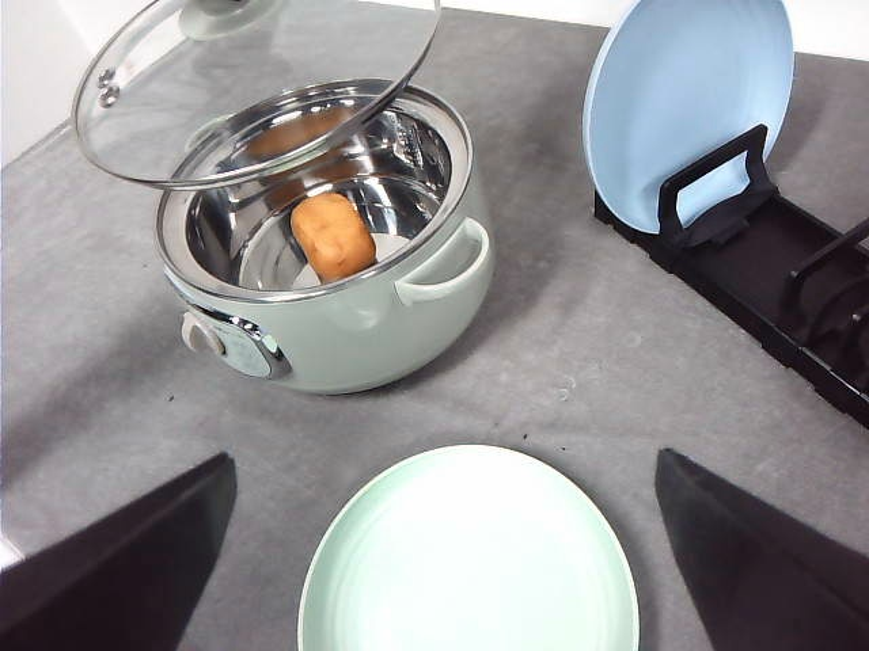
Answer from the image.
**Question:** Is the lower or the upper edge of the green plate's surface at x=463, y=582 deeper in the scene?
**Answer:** upper

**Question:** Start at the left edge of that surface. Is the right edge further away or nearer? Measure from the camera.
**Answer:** nearer

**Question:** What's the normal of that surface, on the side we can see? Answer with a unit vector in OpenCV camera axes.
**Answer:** (-0.19, -0.56, -0.81)

